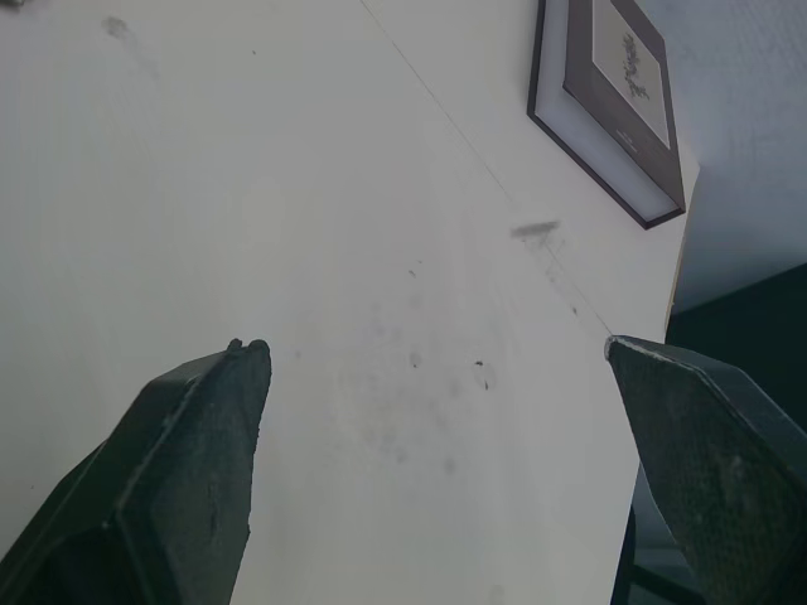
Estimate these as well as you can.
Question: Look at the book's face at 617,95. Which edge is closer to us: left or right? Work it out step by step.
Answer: Normal (right, down, forward): x=0.60, y=-0.30, z=-0.74
Result: left

